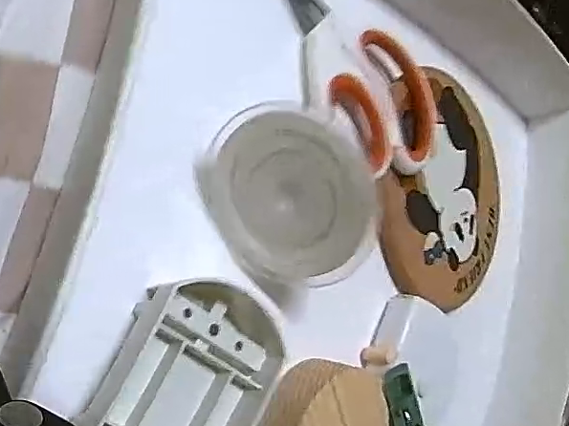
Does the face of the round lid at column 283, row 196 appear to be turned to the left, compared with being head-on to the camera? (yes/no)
yes
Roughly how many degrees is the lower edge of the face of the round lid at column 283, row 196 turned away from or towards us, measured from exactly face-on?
away by 31 degrees
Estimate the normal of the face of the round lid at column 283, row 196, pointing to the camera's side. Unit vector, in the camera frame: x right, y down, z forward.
[-0.28, 0.52, -0.81]
